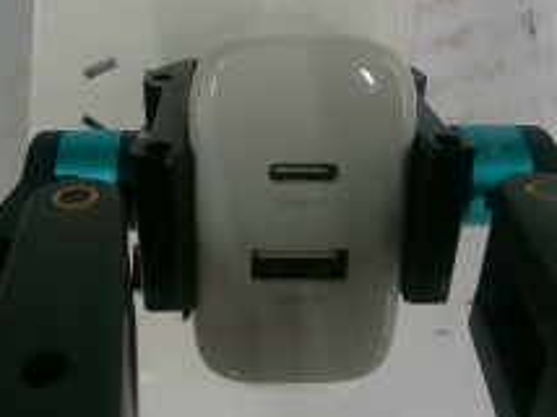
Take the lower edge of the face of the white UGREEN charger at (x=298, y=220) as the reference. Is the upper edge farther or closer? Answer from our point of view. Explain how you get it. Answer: Normal (right, down, forward): [0.07, 0.33, -0.94]
Result: closer
